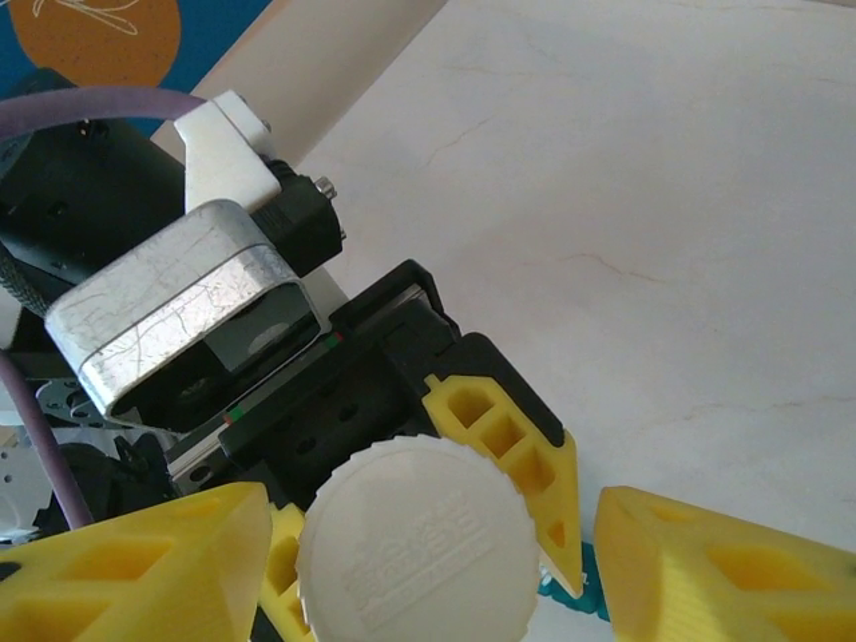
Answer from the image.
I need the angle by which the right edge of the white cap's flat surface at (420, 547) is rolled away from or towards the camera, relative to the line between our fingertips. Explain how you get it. Normal (right, down, forward): x=0.02, y=-0.29, z=-0.96
Line between the fingertips: x=1.00, y=0.01, z=0.00
Result: 1° away.
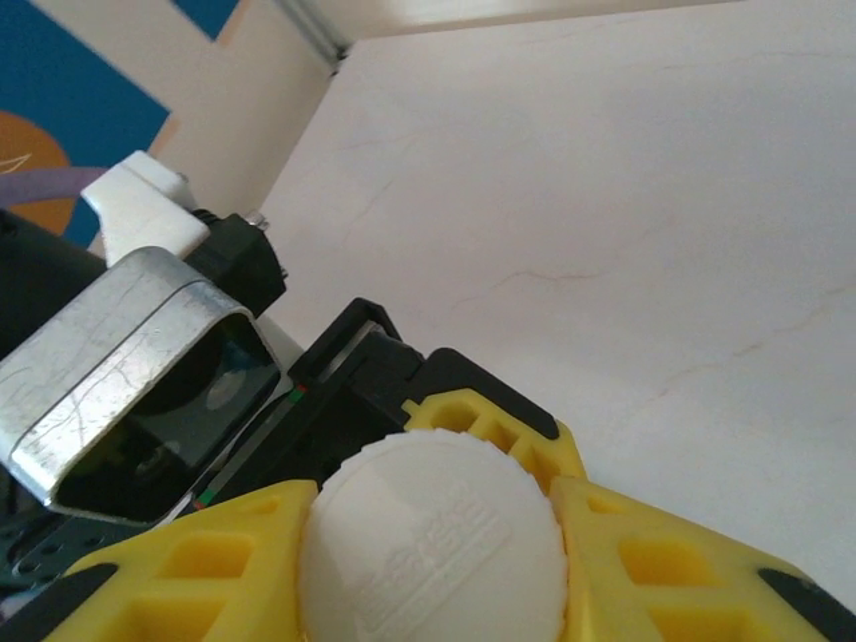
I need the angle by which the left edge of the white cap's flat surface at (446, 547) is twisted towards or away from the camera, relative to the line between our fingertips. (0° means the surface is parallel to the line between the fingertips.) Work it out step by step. Normal (right, down, forward): x=0.00, y=-0.45, z=-0.89
Line between the fingertips: x=1.00, y=0.01, z=0.00
Result: 0°.
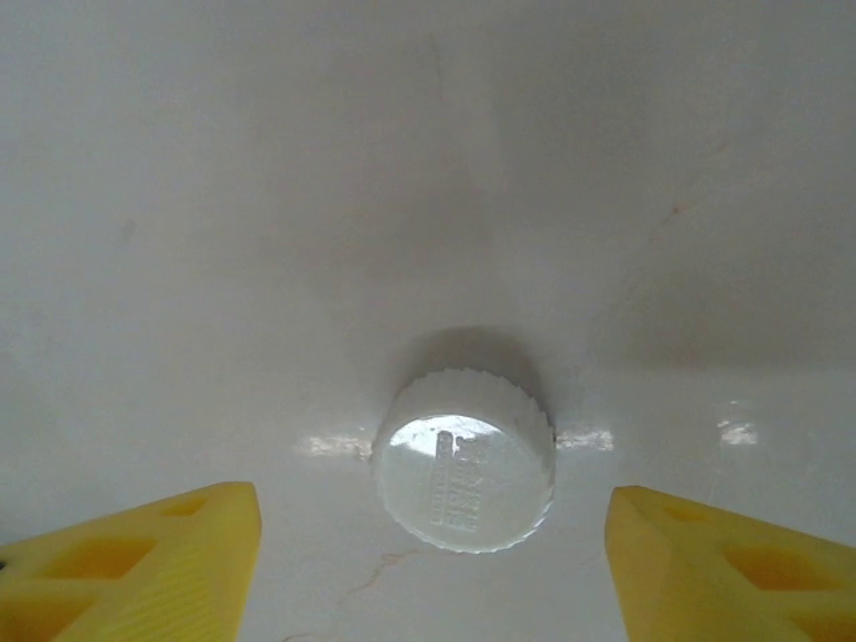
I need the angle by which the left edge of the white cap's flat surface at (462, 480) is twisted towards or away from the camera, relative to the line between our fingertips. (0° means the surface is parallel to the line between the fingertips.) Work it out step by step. Normal (right, down, forward): x=-0.22, y=0.38, z=-0.90
Line between the fingertips: x=1.00, y=0.01, z=0.00
Result: 13° away.
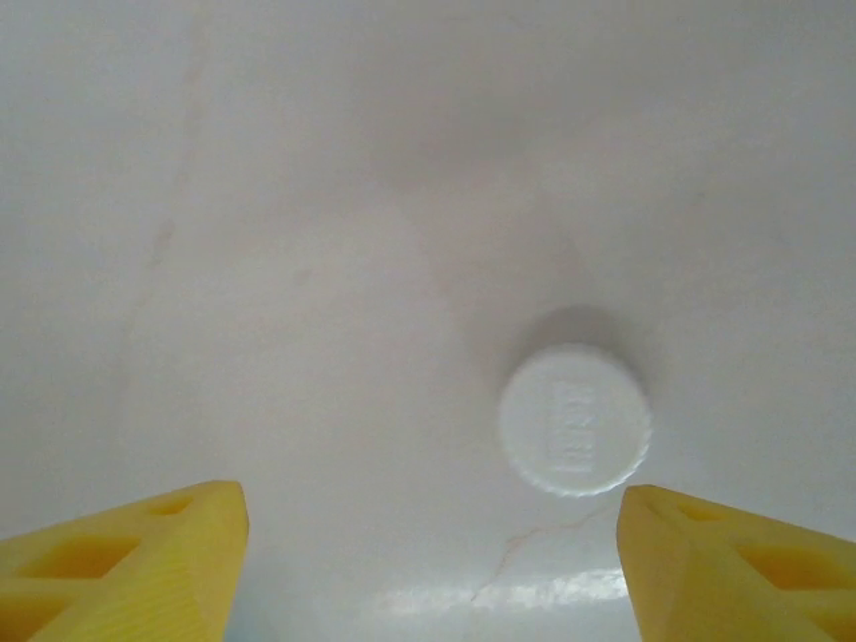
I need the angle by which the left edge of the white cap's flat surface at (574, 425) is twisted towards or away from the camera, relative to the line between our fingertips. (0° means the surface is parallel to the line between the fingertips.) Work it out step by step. Normal (right, down, forward): x=-0.34, y=0.06, z=-0.94
Line between the fingertips: x=1.00, y=0.01, z=0.00
Result: 19° away.
